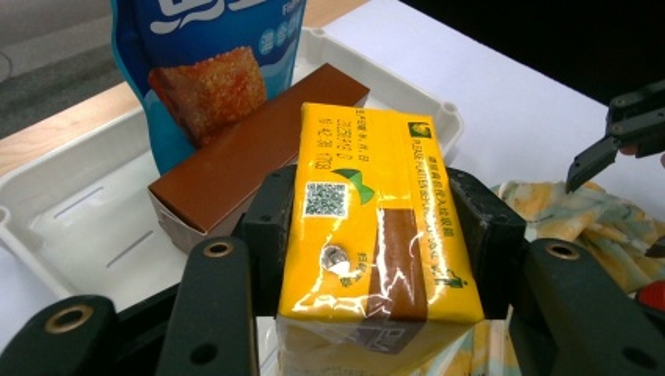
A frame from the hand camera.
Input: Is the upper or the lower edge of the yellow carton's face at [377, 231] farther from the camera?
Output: The upper edge.
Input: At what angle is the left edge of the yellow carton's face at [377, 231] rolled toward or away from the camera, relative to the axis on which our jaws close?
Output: Toward the camera by 5°.
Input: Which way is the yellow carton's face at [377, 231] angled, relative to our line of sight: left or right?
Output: Right.
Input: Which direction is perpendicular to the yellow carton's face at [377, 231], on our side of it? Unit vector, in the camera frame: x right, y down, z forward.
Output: (0.10, -0.61, -0.78)
